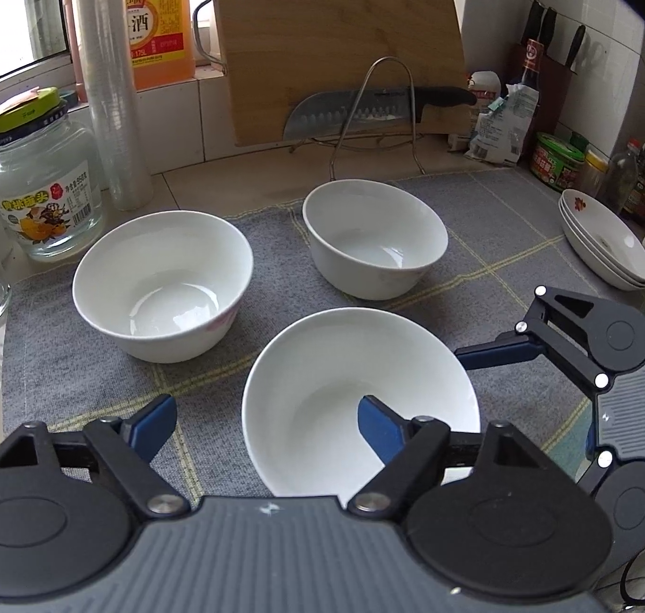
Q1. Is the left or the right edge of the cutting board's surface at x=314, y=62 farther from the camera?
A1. Right

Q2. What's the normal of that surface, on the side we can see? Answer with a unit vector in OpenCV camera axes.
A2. [0.51, 0.39, -0.77]

